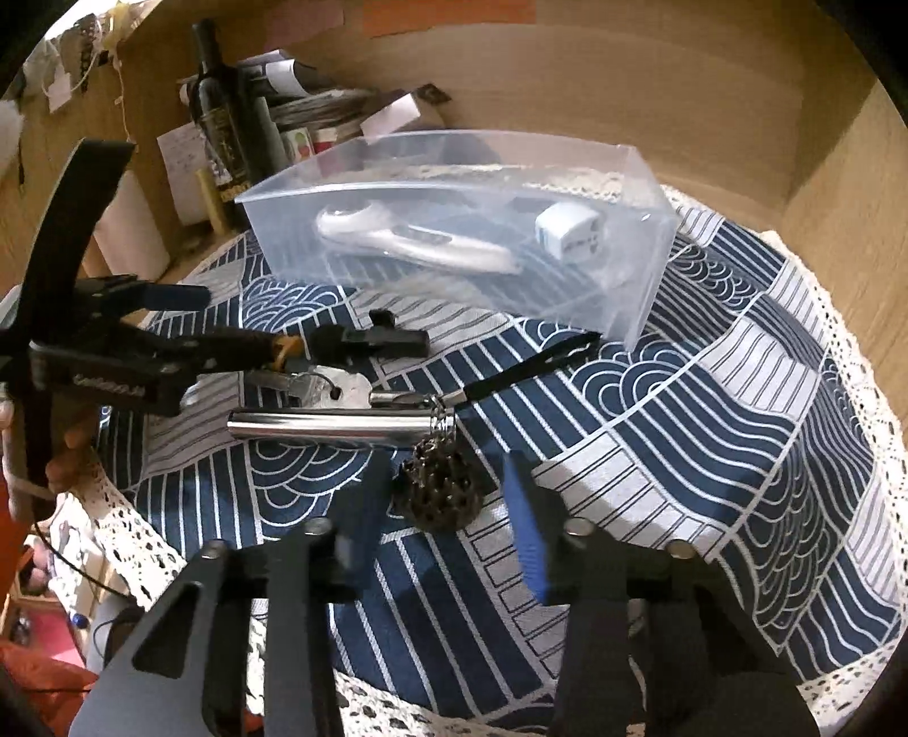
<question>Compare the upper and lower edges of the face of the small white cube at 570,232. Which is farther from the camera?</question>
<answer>lower</answer>
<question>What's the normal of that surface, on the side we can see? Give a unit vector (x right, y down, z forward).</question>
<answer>(-0.36, 0.75, -0.56)</answer>
